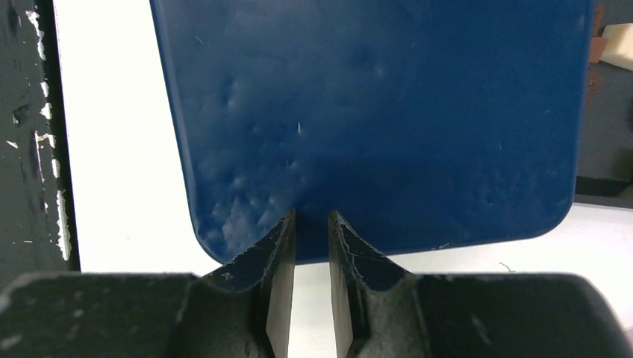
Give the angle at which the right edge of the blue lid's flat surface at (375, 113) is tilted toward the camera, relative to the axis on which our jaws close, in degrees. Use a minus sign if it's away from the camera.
-5
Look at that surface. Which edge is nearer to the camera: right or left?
the left edge
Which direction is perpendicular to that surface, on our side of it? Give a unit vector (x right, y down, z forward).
[0.08, 0.21, -0.97]
